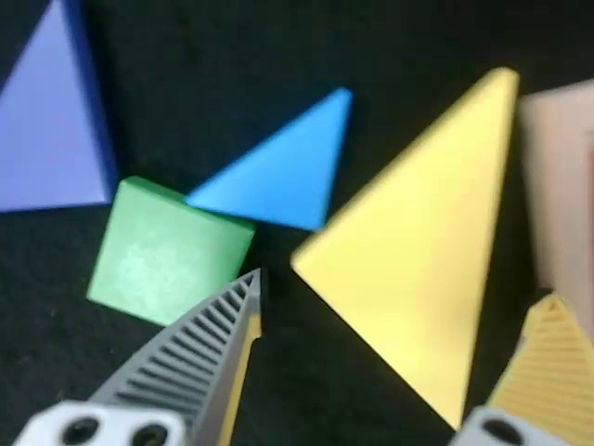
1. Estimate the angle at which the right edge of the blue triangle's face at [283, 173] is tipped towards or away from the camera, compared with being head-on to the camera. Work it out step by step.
Normal (right, down, forward): [-0.04, 0.28, -0.96]
Result: 4° towards the camera
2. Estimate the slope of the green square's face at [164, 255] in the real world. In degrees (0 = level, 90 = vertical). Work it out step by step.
Normal (right, down, forward): [-0.03, 0.28, -0.96]
Up: [-0.02, 0.31, -0.95]
Result: 2°
